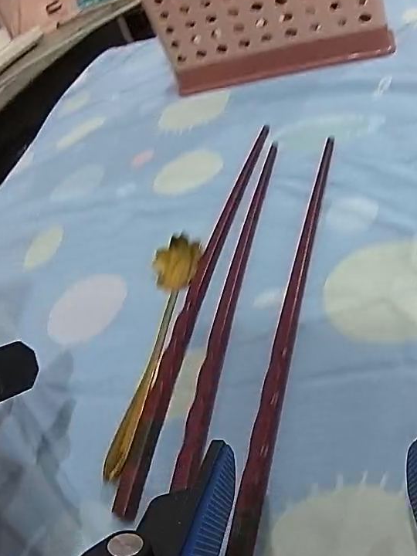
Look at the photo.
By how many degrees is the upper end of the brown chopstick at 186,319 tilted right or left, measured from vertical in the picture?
Right by 20°.
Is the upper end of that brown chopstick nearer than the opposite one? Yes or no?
No.
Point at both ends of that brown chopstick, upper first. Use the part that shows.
267,126 and 122,518
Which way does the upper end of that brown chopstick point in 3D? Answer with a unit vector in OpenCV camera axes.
[0.29, -0.76, 0.59]
